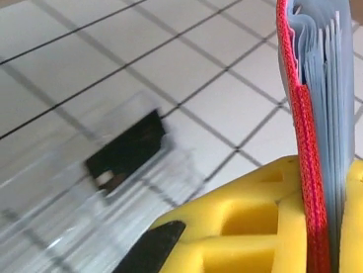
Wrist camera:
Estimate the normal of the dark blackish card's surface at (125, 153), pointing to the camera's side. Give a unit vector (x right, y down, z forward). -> [0.68, 0.23, -0.69]
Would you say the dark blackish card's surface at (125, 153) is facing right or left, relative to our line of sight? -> right
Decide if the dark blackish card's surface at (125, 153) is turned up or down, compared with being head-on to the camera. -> down
